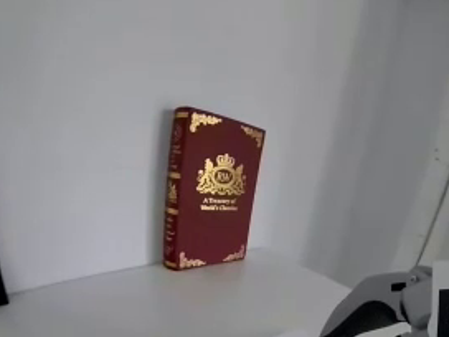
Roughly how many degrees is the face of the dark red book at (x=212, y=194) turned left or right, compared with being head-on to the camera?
34° right

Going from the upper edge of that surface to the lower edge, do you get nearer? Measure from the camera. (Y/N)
N

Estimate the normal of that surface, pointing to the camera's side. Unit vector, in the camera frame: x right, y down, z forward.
[0.58, 0.09, -0.81]

